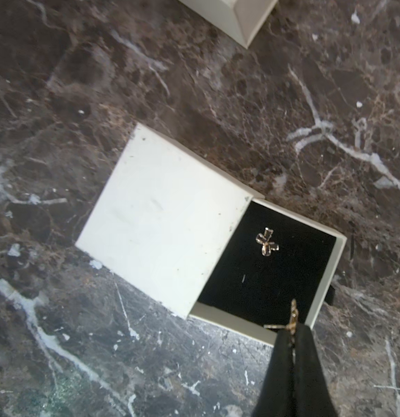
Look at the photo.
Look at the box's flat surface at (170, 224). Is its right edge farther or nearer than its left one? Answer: Nearer.
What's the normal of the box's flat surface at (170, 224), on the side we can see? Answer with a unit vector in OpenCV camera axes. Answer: x=-0.41, y=0.02, z=-0.91
